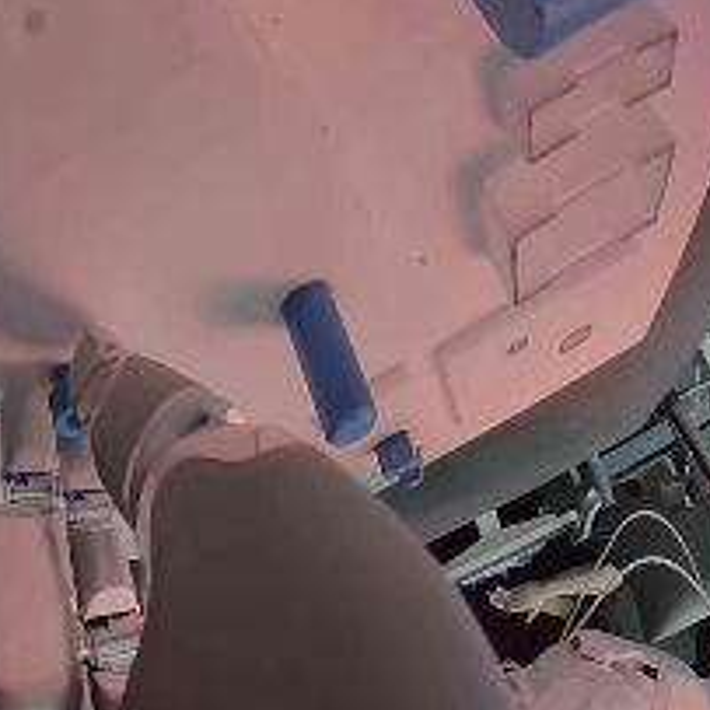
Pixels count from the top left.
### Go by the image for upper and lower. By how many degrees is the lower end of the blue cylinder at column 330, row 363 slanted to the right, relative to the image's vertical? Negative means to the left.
21

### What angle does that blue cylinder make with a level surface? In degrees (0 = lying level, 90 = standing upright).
85°.

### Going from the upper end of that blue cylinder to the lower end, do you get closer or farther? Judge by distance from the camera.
Closer.

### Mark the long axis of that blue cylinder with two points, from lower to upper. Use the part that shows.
column 358, row 440 and column 300, row 288

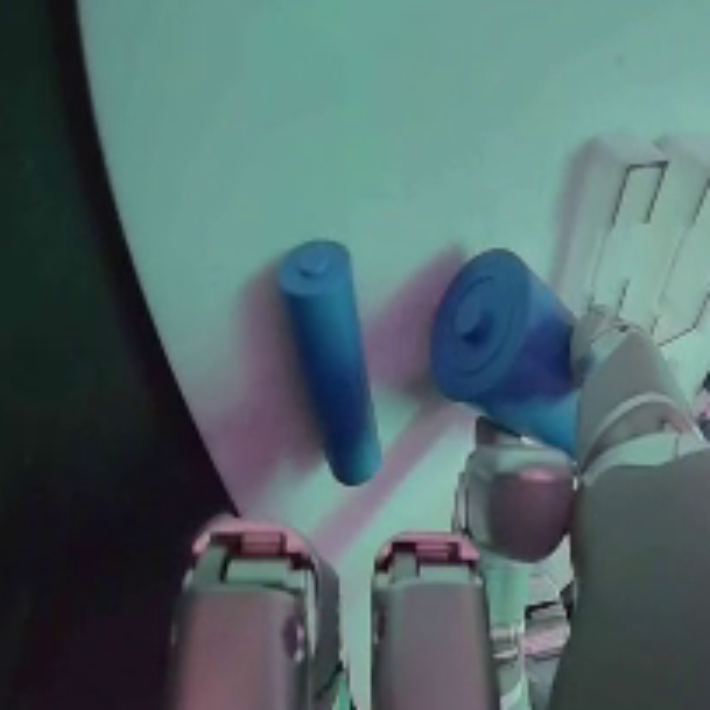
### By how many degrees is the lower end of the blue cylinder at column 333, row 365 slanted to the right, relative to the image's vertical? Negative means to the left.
12

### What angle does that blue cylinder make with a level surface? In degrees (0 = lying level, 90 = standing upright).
1°.

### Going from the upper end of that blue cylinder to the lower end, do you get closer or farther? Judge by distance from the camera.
Farther.

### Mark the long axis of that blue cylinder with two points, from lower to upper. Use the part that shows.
column 362, row 484 and column 310, row 241

